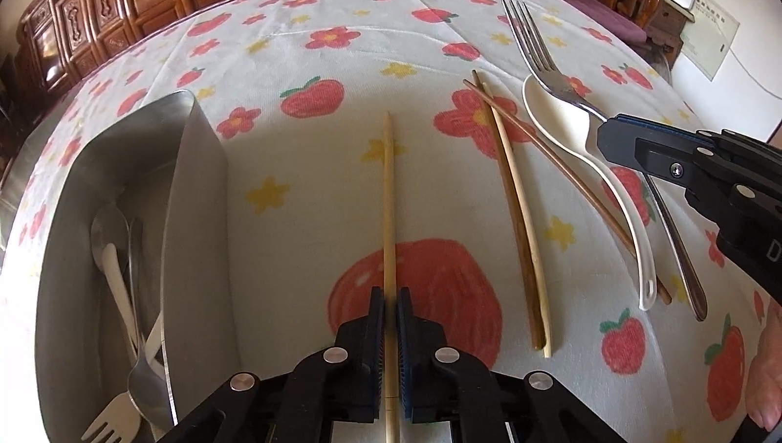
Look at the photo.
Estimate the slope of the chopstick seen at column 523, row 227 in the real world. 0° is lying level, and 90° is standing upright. 0 deg
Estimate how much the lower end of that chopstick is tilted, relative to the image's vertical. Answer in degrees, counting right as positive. 12
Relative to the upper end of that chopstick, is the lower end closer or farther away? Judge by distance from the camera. closer
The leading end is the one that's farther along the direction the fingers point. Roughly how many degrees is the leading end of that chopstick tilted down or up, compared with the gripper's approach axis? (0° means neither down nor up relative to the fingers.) up by 46 deg
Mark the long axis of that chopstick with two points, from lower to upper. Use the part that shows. column 542, row 358 and column 487, row 100
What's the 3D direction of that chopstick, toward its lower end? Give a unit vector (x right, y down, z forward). [-0.01, 0.87, -0.49]
